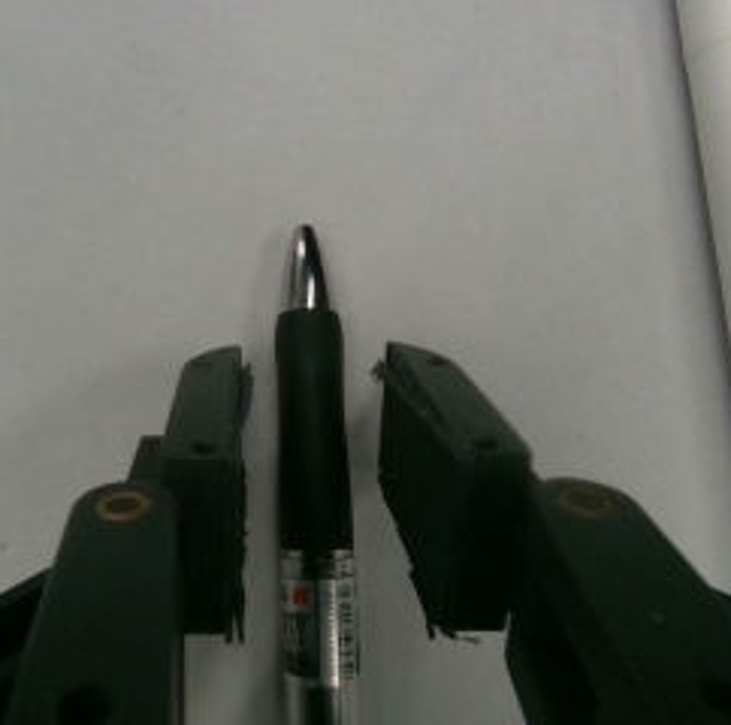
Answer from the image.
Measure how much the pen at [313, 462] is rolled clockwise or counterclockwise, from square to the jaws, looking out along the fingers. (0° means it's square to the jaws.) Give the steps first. Ends: upper [306, 227]; lower [321, 724]
Axis, lower to upper (right, down, forward): (-0.05, -0.97, 0.23)
Fingers: (-0.17, -0.30, 0.94)
Result: 0 degrees
